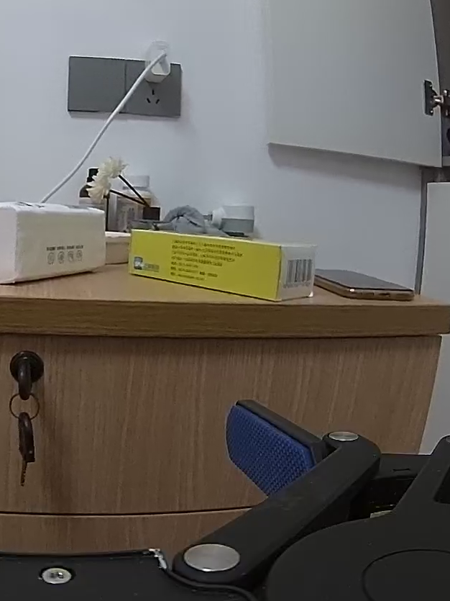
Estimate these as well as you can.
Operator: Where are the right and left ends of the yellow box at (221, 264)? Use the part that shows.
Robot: (313, 277) and (129, 251)
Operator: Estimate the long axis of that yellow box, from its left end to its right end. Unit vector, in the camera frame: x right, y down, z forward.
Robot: (0.79, 0.16, -0.59)
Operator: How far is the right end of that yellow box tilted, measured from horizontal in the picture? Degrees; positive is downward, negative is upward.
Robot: 8
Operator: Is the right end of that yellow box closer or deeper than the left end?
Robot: Closer.
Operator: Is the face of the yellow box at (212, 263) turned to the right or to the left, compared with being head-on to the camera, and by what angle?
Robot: Left by 40°.
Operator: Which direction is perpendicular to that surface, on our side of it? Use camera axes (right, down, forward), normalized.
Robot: (-0.63, 0.04, -0.78)
